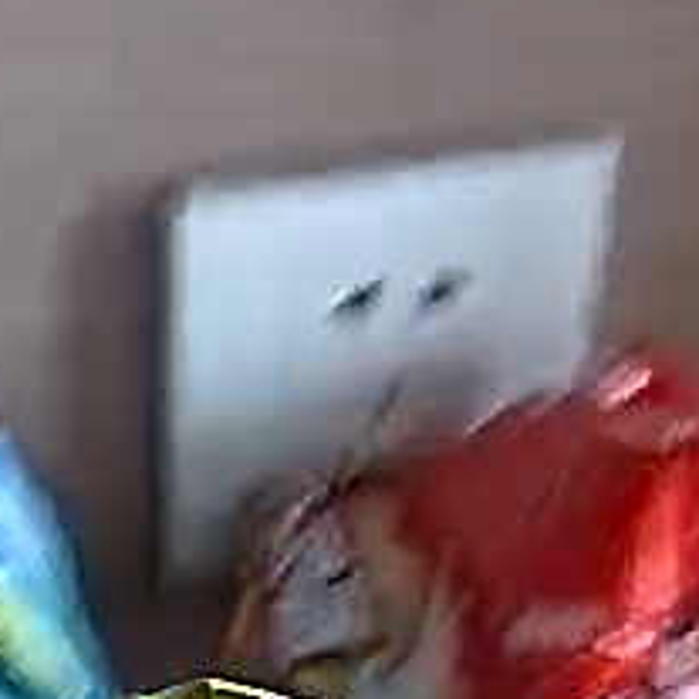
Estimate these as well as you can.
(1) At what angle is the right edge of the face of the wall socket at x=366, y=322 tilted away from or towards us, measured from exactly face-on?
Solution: away from us by 23°
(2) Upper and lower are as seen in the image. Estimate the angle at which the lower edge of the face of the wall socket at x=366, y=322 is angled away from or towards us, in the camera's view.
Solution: away from us by 30°
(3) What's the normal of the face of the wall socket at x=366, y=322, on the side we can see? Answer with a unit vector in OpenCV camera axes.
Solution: (0.34, 0.48, -0.80)
